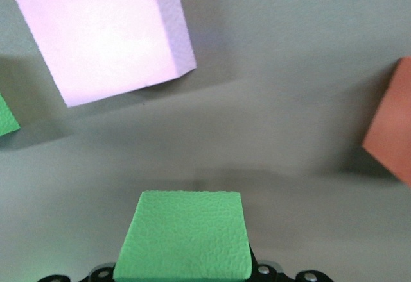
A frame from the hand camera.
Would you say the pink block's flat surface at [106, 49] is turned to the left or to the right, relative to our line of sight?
left
